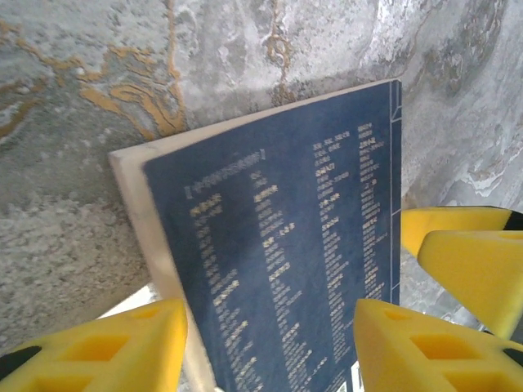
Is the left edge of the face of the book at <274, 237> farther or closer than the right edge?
Closer
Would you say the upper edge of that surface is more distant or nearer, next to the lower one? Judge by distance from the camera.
Nearer
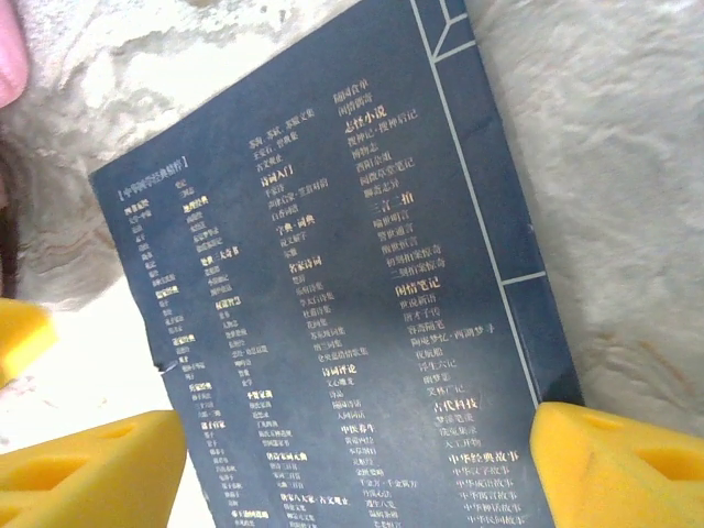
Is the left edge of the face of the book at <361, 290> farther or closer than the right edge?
Farther
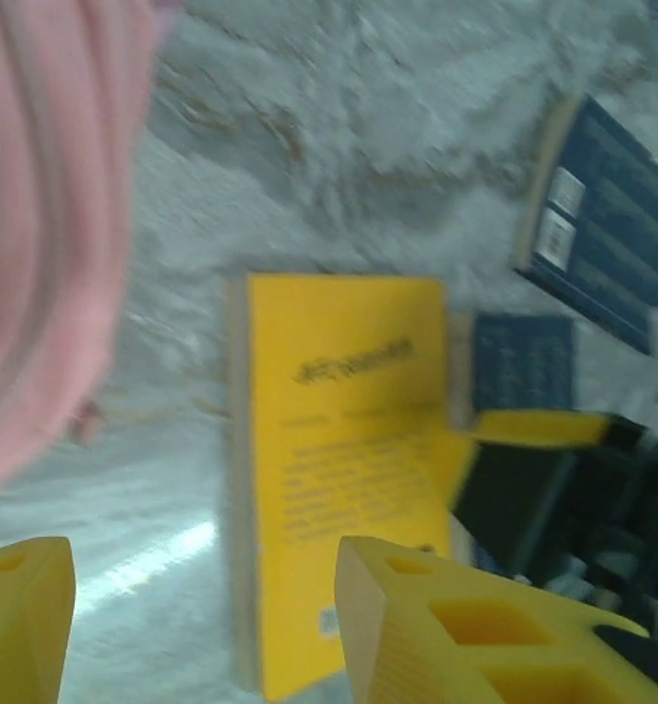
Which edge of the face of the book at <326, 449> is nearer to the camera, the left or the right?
Left
